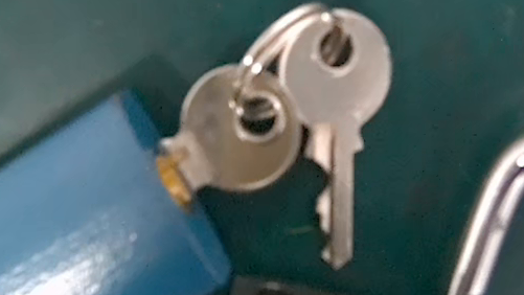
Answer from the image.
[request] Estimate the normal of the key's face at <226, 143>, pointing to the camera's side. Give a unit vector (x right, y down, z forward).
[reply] [-0.05, 0.14, -0.99]
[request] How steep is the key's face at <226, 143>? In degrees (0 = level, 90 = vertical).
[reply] 6 degrees.
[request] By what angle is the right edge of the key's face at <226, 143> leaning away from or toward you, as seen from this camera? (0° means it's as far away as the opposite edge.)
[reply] Toward by 6 degrees.
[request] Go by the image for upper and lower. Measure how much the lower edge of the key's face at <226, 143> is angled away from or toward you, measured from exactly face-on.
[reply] Away by 8 degrees.
